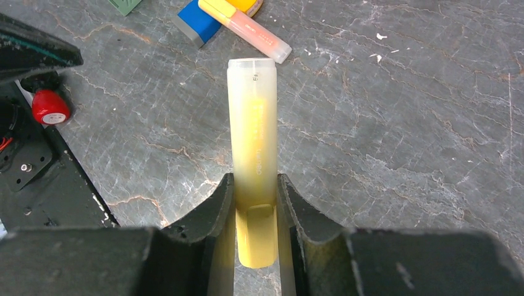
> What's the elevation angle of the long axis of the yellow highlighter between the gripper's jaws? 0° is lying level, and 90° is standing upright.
29°
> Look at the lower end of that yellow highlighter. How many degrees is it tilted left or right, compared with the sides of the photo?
3° right
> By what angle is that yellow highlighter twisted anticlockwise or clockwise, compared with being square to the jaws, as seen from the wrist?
2° anticlockwise
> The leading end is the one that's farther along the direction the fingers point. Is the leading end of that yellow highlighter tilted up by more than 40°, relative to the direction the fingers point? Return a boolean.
true
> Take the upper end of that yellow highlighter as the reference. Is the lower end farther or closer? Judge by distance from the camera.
farther
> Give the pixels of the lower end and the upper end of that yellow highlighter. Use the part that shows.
(258, 267) and (249, 58)
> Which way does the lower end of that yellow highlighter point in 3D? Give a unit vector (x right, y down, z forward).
(0.03, 0.96, 0.29)
